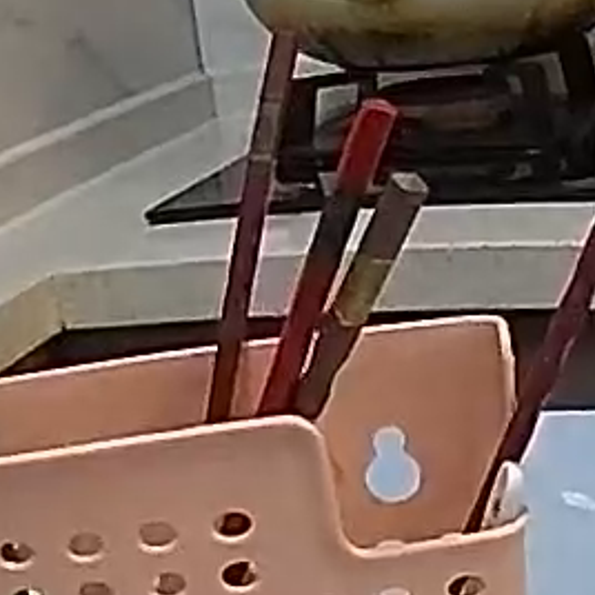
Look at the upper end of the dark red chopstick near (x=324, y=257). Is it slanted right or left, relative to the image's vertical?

right

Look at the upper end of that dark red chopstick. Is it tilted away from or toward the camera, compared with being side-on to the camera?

toward

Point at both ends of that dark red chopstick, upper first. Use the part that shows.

(x=382, y=100) and (x=268, y=416)

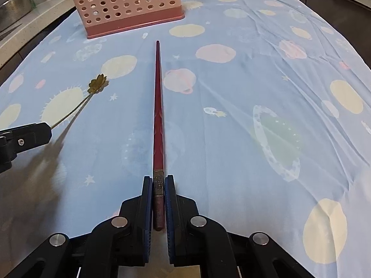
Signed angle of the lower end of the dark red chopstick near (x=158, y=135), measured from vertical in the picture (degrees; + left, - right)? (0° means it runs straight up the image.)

0

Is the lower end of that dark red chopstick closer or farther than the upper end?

closer

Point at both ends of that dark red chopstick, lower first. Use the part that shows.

(x=159, y=230) and (x=157, y=40)

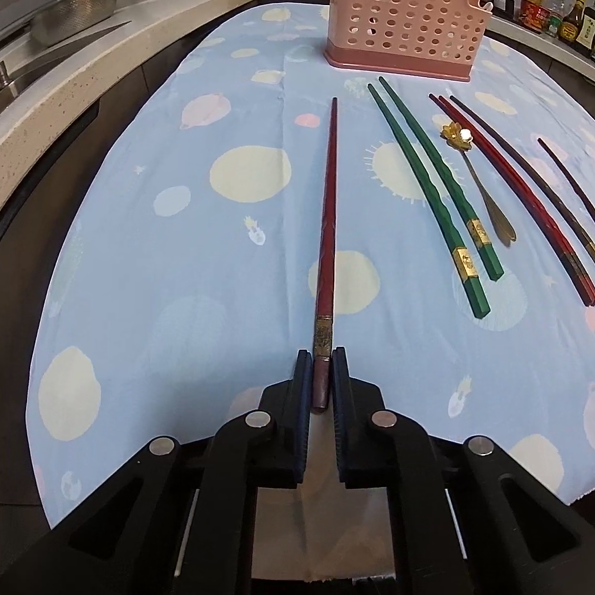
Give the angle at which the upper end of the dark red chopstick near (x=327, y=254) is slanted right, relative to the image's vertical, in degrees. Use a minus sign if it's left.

3

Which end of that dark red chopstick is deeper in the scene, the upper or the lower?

the upper end

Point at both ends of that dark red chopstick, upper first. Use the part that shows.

(x=334, y=97) and (x=319, y=412)

